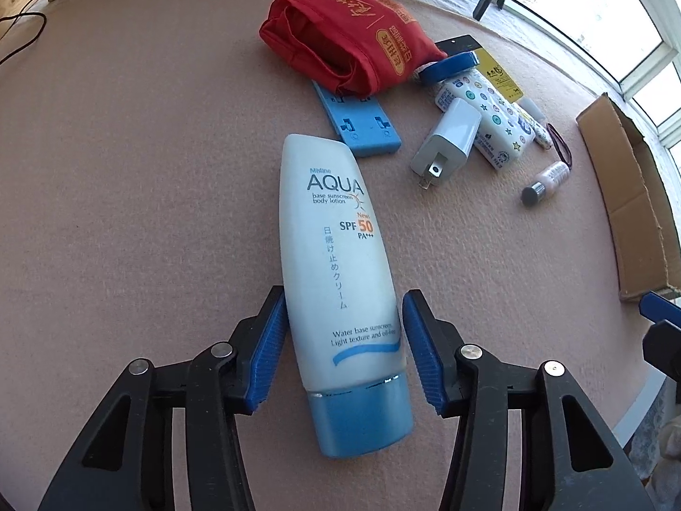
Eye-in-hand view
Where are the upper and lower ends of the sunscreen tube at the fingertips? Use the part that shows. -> (313, 131) and (369, 453)
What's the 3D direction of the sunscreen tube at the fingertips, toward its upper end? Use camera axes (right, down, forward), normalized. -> (-0.16, -0.95, 0.27)
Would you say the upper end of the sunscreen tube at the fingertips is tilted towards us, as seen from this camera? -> No
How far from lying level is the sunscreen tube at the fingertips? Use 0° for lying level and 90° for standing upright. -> 3°
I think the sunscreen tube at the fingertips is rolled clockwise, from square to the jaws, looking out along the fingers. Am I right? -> No
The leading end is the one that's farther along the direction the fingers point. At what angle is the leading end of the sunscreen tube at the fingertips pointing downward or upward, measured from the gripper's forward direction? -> 51° up
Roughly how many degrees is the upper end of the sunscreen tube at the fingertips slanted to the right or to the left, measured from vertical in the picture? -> 10° left
